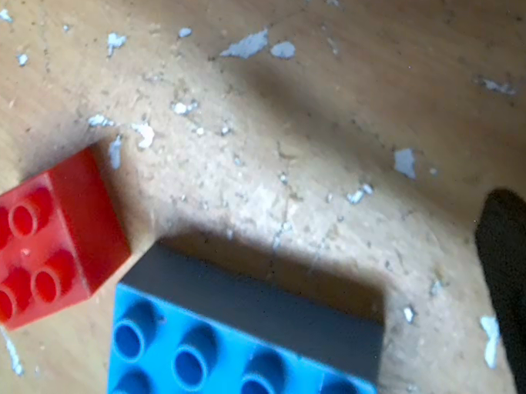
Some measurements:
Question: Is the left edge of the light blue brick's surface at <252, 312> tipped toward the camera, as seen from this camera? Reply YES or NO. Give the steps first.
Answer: Normal (right, down, forward): x=0.10, y=-0.89, z=-0.44
Result: YES

